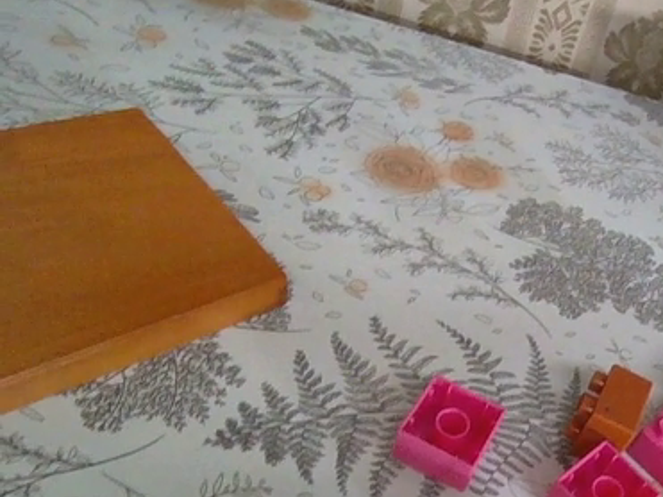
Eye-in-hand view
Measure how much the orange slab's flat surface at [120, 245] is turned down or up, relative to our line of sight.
Up by 45°.
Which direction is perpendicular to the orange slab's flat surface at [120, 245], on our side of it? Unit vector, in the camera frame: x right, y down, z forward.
(0.09, -0.71, -0.70)
